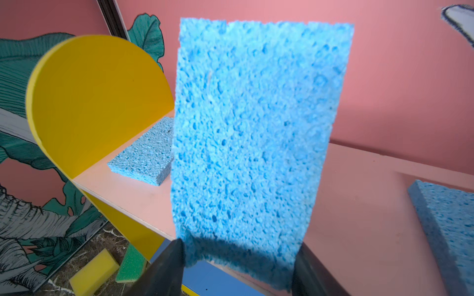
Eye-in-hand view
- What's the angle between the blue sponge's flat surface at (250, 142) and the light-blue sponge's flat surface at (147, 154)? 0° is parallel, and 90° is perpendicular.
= 61°
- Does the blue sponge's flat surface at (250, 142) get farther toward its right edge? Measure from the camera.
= No
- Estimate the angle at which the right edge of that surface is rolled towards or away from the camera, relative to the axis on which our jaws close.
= 14° towards
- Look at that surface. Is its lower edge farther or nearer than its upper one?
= Farther
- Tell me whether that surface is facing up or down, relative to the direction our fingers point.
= Up
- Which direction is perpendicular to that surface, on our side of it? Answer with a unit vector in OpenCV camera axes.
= x=-0.23, y=0.17, z=-0.96
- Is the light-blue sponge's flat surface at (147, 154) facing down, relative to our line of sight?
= No
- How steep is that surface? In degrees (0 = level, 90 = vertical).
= 1°
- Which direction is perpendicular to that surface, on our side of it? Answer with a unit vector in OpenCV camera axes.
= x=-0.04, y=-0.77, z=-0.64
